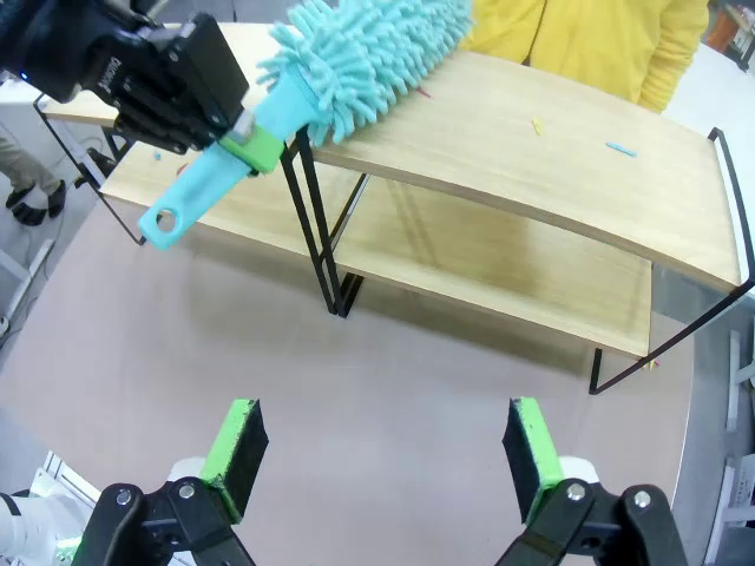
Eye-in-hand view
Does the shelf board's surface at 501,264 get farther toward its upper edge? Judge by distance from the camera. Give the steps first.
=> Normal (right, down, forward): x=-0.03, y=-0.46, z=-0.89
Result: Yes.
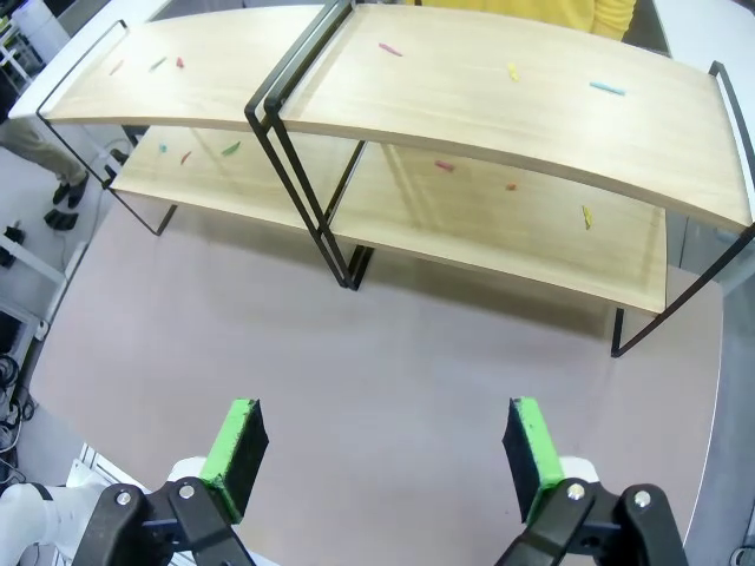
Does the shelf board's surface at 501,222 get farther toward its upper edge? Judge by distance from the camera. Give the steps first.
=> Normal (right, down, forward): x=-0.15, y=-0.42, z=-0.90
Result: Yes.
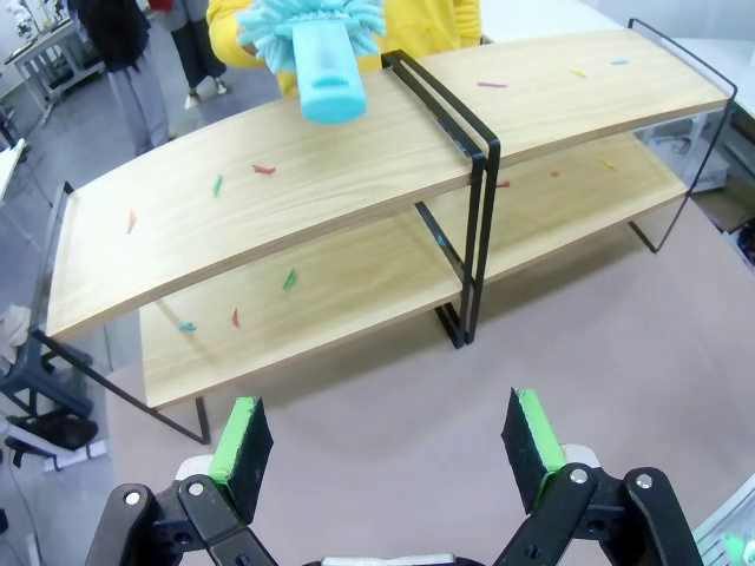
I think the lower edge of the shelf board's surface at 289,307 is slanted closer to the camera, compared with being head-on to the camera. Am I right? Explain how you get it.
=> Normal (right, down, forward): x=-0.11, y=-0.55, z=-0.83
Result: Yes.
